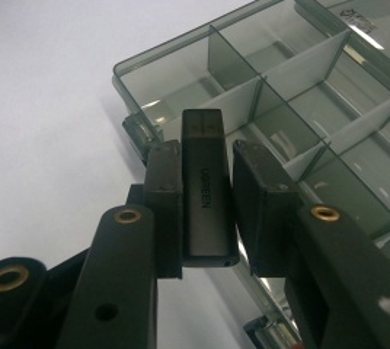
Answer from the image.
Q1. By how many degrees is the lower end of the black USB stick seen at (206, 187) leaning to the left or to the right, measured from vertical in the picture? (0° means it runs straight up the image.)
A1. 2 degrees right.

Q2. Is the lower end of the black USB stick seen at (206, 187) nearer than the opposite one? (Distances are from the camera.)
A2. Yes.

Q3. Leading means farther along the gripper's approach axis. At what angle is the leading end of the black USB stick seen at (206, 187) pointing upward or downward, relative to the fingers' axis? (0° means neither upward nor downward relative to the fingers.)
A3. 38 degrees up.

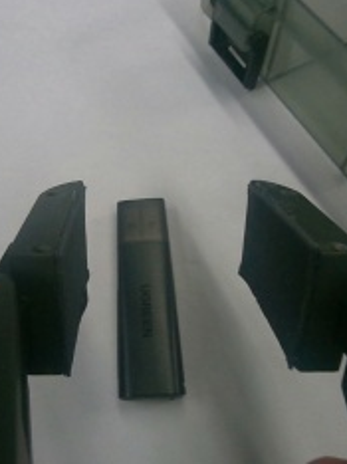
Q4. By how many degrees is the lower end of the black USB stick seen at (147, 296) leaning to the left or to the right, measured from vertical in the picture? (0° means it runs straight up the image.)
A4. 3 degrees right.

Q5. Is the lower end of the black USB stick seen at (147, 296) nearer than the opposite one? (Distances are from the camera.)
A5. Yes.

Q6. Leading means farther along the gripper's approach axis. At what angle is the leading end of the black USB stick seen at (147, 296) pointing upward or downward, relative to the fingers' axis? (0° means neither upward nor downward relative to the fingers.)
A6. 47 degrees up.

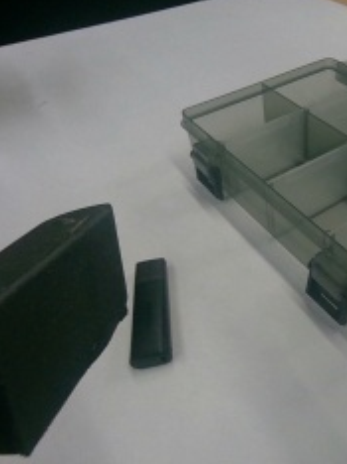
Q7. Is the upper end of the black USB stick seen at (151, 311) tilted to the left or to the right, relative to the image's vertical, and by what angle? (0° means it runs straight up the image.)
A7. 1 degree right.

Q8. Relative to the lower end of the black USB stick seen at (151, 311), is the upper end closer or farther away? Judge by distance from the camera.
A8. Farther away.

